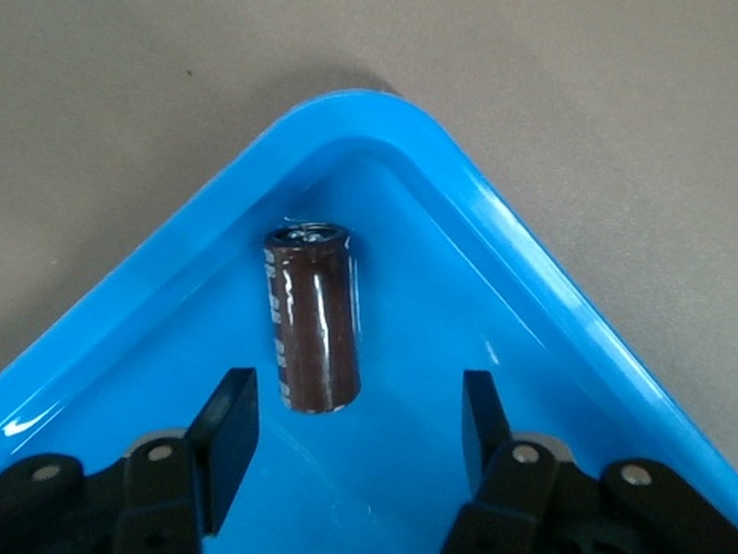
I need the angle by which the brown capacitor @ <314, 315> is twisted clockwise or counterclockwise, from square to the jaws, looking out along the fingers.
4° counterclockwise
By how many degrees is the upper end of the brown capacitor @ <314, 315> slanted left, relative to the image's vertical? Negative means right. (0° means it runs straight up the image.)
8
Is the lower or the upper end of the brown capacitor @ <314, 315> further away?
the lower end
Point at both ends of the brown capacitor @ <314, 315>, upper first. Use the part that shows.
<302, 222> and <328, 412>
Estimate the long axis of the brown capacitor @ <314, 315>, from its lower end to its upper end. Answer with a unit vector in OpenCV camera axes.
[-0.11, -0.93, -0.34]
